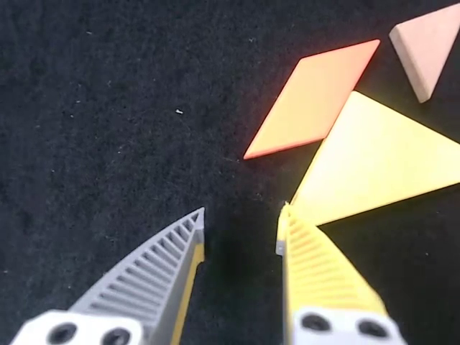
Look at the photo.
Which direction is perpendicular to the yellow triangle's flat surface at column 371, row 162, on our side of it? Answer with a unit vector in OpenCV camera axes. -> (-0.01, -0.09, -1.00)
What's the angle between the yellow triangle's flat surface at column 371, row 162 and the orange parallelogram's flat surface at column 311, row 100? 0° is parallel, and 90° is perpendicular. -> 1°
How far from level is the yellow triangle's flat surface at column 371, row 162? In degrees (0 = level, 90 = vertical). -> 1°
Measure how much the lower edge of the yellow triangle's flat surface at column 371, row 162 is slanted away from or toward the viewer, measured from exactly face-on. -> 7° toward the viewer
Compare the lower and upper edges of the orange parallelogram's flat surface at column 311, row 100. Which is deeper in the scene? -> the upper edge
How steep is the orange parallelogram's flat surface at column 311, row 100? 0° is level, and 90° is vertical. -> 1°
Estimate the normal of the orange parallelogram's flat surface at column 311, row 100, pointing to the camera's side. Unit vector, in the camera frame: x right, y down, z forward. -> (0.00, -0.10, -0.99)
